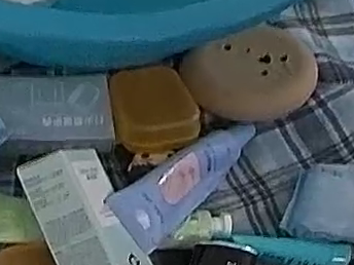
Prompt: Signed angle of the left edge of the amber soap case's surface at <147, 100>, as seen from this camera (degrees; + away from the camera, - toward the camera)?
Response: -4

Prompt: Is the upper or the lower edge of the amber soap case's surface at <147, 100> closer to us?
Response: the lower edge

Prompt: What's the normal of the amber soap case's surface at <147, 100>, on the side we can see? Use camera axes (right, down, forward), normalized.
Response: x=0.06, y=-0.70, z=-0.71

